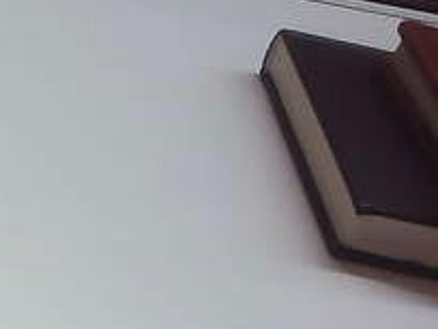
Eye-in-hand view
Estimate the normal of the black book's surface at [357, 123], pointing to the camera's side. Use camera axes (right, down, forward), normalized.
[0.33, -0.85, -0.42]

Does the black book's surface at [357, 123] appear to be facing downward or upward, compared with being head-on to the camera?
Up.

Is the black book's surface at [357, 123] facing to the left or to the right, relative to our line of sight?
Right.

